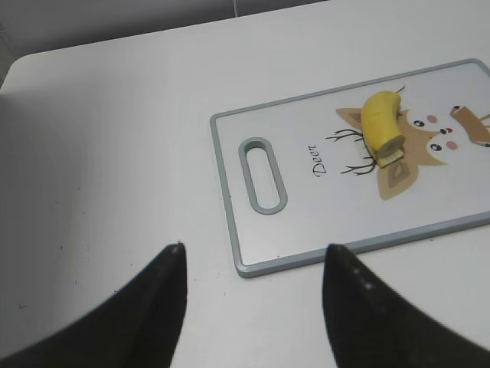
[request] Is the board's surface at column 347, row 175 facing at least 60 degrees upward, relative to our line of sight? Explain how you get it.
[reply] Normal (right, down, forward): [-0.10, -0.58, -0.81]
Result: No
